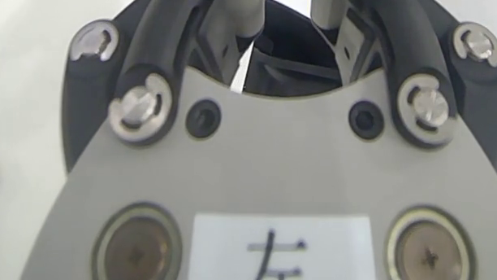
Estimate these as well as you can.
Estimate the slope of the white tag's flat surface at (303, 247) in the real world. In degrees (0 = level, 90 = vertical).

52°

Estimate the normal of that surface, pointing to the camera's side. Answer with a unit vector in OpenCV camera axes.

[-0.04, -0.26, -0.96]

